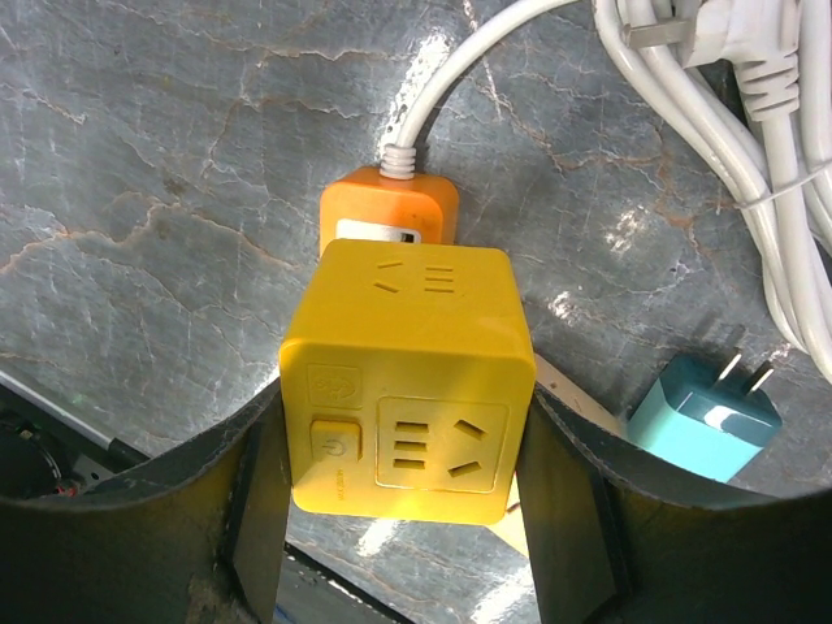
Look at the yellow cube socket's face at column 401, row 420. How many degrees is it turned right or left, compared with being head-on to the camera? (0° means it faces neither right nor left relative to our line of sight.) Left by 4°
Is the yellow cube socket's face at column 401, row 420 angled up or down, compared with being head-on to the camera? Down
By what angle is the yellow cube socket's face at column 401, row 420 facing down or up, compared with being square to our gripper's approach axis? Up by 25°
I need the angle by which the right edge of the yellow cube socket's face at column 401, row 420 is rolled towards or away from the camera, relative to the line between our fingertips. Towards the camera by 2°
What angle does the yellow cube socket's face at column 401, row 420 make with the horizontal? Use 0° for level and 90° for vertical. 13°
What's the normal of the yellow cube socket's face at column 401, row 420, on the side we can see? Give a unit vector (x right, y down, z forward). [-0.02, 0.42, -0.91]
